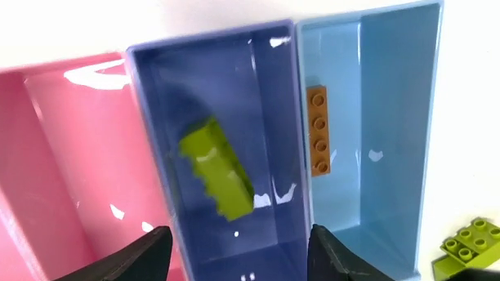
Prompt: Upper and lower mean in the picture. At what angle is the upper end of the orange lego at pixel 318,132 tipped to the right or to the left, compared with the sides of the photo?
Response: left by 2°

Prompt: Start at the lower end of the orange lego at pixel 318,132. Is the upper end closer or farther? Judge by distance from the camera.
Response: closer

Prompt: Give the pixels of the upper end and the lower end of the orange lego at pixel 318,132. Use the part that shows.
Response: 316,86 and 320,176

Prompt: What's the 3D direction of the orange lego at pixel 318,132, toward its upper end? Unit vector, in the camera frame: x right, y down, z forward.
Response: [-0.13, -0.97, -0.22]

